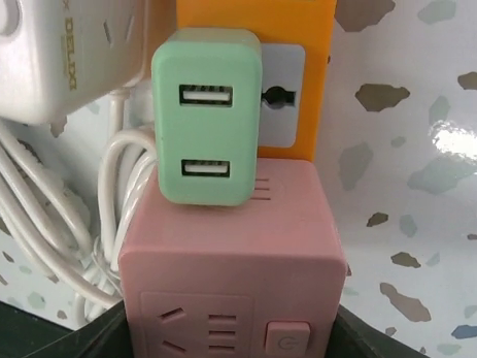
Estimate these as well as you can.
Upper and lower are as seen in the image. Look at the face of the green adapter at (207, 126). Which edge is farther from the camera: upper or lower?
Lower.
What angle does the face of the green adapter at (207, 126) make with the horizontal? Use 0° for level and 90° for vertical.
20 deg.
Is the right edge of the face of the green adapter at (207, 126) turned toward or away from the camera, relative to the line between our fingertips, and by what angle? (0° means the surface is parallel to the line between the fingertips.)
Away by 2 deg.
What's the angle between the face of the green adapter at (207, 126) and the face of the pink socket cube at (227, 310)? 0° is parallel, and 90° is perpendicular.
4 deg.
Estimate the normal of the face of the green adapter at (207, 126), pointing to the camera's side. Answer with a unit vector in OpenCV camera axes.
x=0.04, y=0.36, z=-0.93
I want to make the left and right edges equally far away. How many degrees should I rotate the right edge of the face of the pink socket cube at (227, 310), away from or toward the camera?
Turn it away from the camera by 4 deg.
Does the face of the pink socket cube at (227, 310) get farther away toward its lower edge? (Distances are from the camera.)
Yes.
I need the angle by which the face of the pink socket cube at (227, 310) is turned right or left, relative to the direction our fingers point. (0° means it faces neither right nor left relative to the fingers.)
Left by 2 deg.
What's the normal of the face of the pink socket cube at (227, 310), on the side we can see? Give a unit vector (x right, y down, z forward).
x=-0.03, y=0.37, z=-0.93
